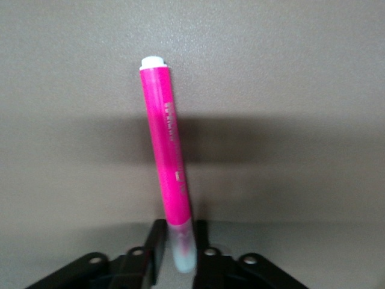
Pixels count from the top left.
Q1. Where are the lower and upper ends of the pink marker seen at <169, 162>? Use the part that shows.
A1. <187, 272> and <152, 56>

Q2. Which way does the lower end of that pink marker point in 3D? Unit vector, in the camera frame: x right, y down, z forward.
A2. x=0.13, y=0.96, z=0.25

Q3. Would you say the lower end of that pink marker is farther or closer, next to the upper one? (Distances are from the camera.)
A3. farther

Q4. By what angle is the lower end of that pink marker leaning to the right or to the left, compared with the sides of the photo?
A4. right by 9°

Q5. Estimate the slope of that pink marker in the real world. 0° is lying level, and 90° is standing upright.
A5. 1°

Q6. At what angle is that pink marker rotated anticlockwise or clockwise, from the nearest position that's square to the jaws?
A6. anticlockwise by 6°

